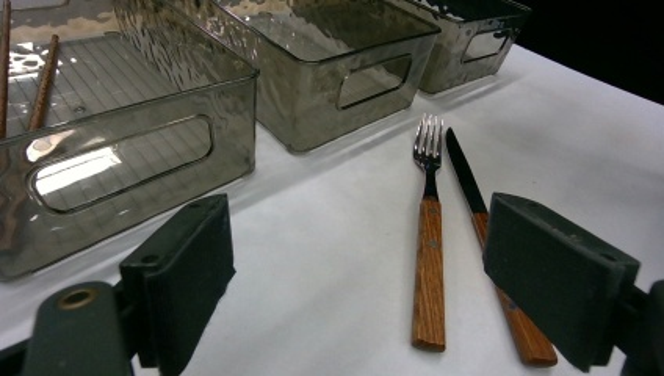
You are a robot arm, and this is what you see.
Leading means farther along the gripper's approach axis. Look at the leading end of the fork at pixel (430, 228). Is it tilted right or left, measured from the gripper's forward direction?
Right.
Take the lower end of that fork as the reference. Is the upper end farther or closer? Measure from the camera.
Farther.
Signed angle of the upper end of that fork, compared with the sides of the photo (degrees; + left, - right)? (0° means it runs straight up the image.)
0
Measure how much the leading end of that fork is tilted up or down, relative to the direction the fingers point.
Up by 23°.
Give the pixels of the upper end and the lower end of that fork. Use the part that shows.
(429, 114) and (430, 350)
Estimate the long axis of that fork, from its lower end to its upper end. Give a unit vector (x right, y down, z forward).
(0.21, -0.64, 0.74)
